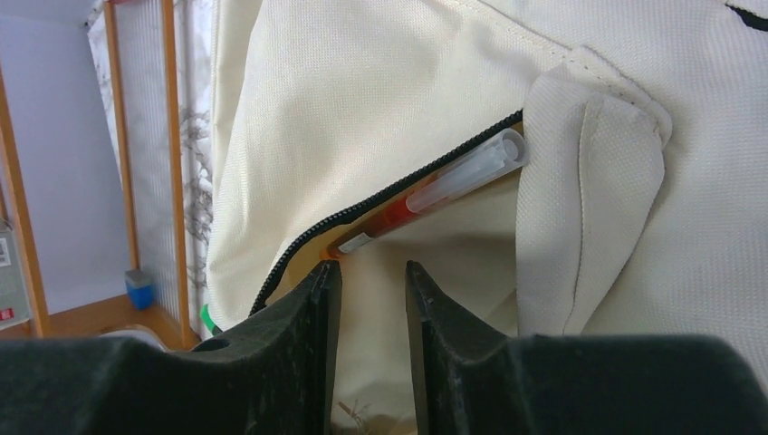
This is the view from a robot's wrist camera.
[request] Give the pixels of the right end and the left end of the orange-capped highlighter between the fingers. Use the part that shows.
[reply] (524, 140) and (321, 256)
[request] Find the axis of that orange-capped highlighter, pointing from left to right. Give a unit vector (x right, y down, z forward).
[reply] x=0.63, y=-0.36, z=-0.69
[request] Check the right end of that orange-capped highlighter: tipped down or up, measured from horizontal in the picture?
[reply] Up
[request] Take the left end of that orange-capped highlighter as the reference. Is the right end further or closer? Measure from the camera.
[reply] Closer
